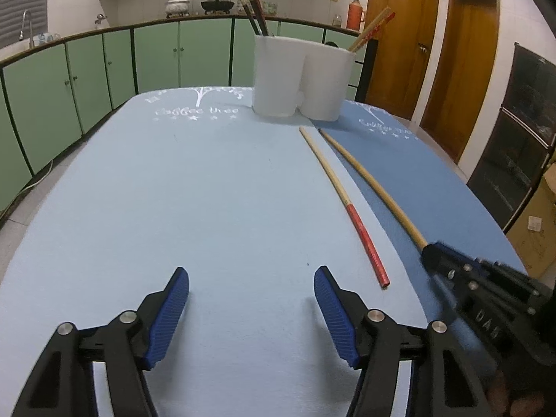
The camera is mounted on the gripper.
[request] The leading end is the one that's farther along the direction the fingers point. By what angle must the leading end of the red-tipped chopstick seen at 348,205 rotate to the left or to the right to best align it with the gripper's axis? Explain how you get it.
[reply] Ends: upper 300,127; lower 387,287
Axis, lower to upper (right, down, forward): [-0.17, -0.68, 0.71]
Fingers: [-0.12, -0.26, 0.96]
Result: turn it right by 6°
